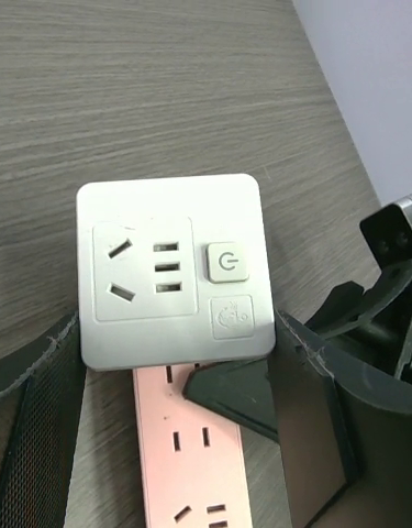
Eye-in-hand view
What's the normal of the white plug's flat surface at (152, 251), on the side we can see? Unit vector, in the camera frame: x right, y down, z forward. [0.09, -0.24, -0.97]
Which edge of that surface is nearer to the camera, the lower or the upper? lower
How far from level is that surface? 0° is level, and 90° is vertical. 36 degrees
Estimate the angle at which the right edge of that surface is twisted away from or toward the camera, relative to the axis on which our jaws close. away by 3 degrees
